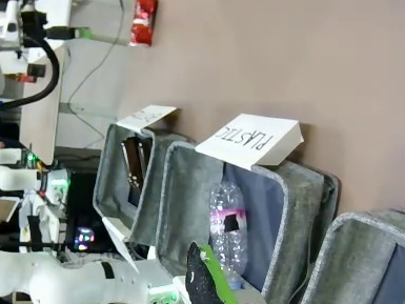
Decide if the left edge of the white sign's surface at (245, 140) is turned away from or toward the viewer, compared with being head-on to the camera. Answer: away
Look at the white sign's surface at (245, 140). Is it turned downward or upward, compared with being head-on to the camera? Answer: up
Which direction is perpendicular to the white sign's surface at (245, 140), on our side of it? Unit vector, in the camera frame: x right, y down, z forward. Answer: [-0.40, -0.80, -0.44]
